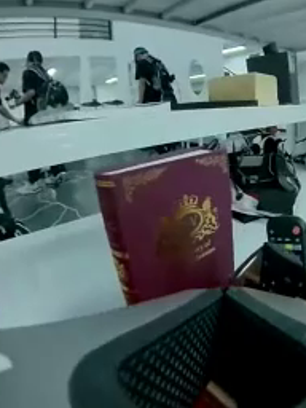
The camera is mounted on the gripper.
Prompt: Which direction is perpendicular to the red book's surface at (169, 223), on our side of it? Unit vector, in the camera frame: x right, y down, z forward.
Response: x=0.47, y=0.24, z=-0.85

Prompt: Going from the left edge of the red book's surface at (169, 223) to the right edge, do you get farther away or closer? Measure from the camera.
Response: Farther away

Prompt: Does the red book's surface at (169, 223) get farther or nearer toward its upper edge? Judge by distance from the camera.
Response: Nearer

